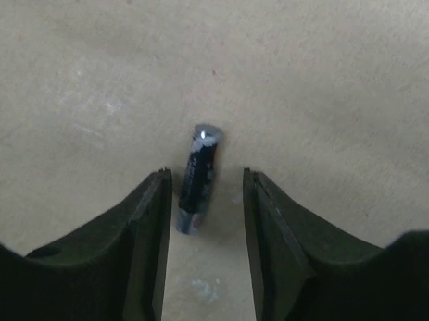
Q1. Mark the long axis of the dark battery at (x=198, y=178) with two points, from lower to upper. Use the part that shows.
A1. (x=186, y=234) and (x=209, y=124)

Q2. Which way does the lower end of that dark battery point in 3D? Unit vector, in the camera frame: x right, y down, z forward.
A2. (-0.19, 0.91, 0.37)

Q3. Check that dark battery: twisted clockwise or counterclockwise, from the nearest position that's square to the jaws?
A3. clockwise

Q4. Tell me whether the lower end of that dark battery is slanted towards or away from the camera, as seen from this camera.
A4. away

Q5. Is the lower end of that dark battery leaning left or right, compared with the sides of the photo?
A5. left

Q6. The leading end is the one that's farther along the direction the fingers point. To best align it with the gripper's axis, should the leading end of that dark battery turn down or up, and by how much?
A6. turn it down by 58°

